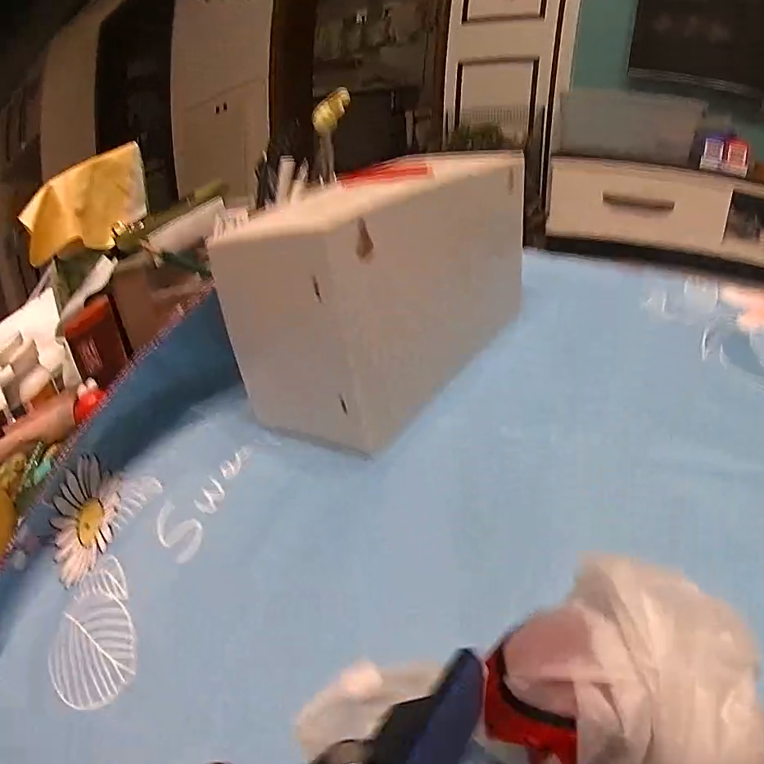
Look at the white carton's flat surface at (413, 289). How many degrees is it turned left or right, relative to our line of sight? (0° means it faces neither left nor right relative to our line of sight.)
53° right

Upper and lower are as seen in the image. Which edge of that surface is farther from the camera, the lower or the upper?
Lower

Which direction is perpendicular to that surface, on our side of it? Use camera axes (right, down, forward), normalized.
x=0.77, y=0.17, z=-0.62

